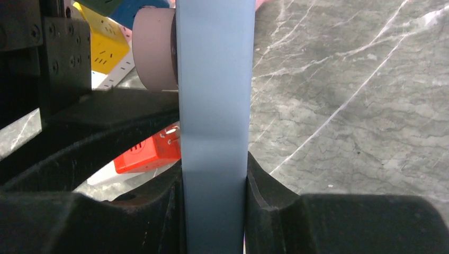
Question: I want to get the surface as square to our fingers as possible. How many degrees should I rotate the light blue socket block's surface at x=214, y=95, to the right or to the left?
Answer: Turn it 2 degrees left.

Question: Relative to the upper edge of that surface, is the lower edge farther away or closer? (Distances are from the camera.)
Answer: Farther away.

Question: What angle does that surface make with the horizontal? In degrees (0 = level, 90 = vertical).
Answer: 34 degrees.

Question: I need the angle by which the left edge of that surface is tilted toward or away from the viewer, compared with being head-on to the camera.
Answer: 2 degrees away.

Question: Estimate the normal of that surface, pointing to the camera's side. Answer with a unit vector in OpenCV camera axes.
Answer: [0.01, 0.30, -0.95]

